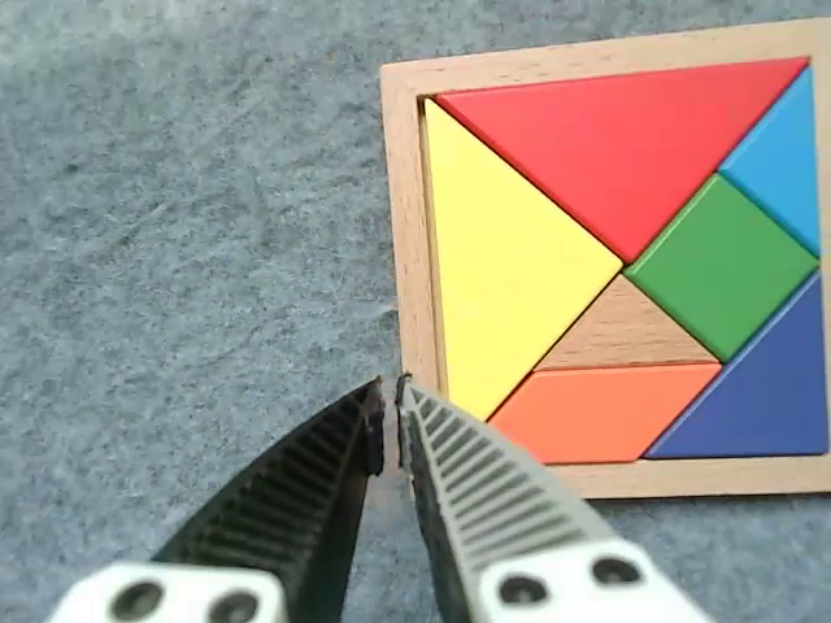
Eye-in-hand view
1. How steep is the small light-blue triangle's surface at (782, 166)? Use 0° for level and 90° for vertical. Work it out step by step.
Normal (right, down, forward): x=-0.09, y=0.03, z=-1.00
Up: x=-0.14, y=0.03, z=-0.99
Result: 3°
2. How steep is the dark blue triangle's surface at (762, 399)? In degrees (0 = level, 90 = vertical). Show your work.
Normal (right, down, forward): x=-0.09, y=0.06, z=-0.99
Up: x=-0.14, y=0.03, z=-0.99
Result: 3°
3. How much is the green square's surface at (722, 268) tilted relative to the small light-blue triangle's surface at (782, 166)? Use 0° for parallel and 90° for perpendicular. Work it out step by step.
Normal (right, down, forward): x=-0.10, y=0.03, z=-0.99
Other normal: x=-0.09, y=0.03, z=-1.00
Result: 1°
